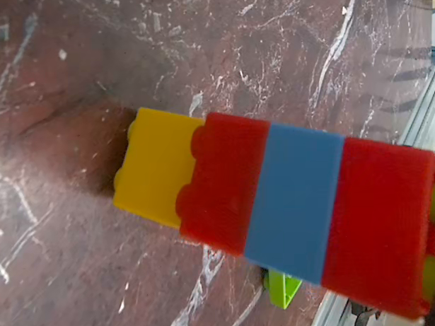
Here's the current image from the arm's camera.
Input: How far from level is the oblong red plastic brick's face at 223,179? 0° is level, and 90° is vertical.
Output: 85°
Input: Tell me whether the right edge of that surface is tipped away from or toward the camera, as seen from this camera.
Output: Toward
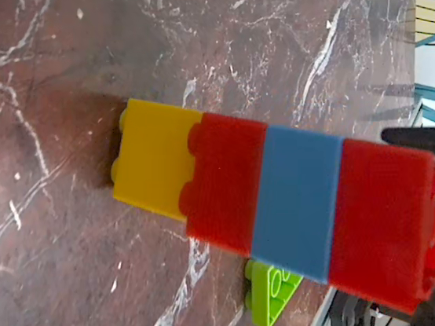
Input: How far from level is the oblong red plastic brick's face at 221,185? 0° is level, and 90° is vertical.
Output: 81°
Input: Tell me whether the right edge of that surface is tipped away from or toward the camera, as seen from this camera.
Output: Toward
